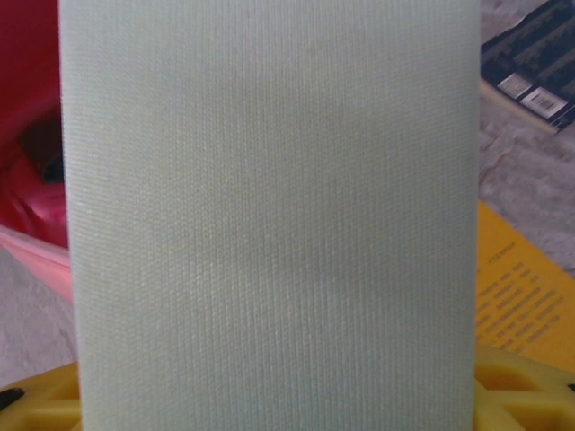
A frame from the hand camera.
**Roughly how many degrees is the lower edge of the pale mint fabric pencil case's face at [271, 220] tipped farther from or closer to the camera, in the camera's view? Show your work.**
Normal (right, down, forward): x=0.03, y=0.04, z=-1.00
Result: farther by 3 deg

